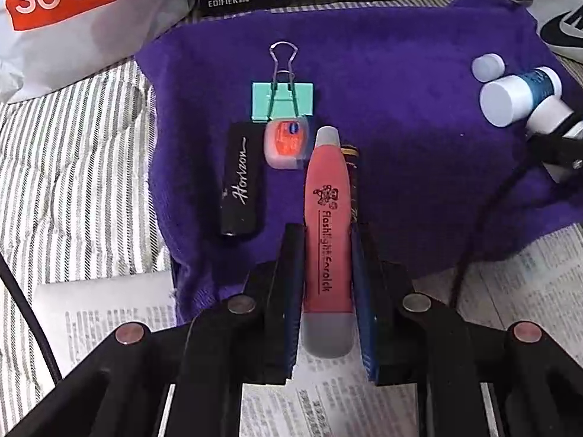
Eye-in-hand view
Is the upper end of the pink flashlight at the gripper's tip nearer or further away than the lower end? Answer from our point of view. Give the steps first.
Ends: upper x=327, y=126; lower x=328, y=358
Axis, lower to upper (right, down, forward): x=0.04, y=-0.95, z=0.31
Result: further away
